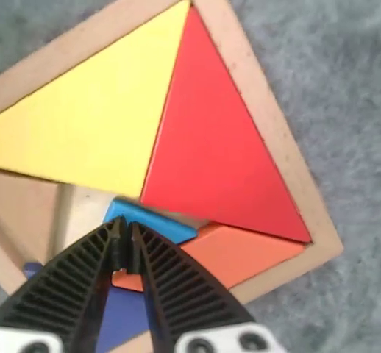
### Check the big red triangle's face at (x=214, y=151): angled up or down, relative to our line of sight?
Down

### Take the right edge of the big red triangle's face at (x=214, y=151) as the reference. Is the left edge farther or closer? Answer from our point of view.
Closer

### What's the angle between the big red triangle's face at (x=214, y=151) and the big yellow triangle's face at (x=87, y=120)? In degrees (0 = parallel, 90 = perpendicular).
0 deg

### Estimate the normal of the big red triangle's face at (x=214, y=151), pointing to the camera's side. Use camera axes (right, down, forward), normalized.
(0.18, 0.23, -0.96)

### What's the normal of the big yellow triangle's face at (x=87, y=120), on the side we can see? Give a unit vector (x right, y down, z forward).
(0.18, 0.24, -0.96)

